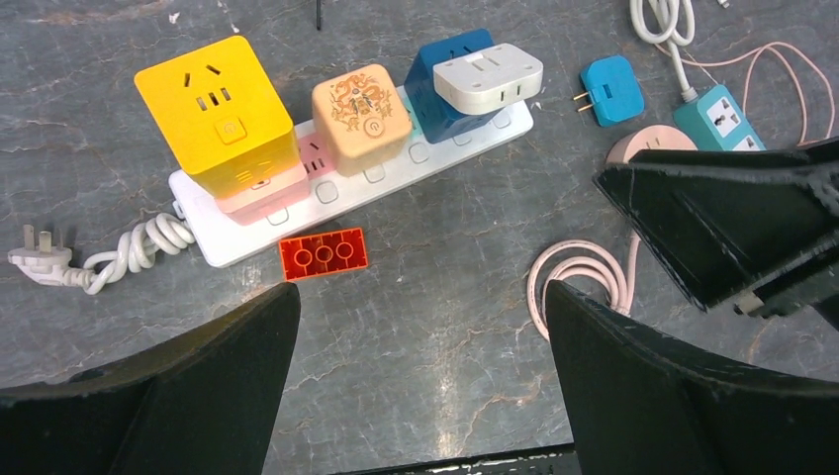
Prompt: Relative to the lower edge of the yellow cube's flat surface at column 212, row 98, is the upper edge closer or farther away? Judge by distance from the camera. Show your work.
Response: Normal (right, down, forward): x=0.21, y=-0.12, z=-0.97
Result: farther away

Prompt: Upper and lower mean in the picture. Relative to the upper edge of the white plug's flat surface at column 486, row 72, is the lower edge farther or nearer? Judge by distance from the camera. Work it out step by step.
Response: Normal (right, down, forward): x=-0.09, y=-0.67, z=-0.73
Result: nearer

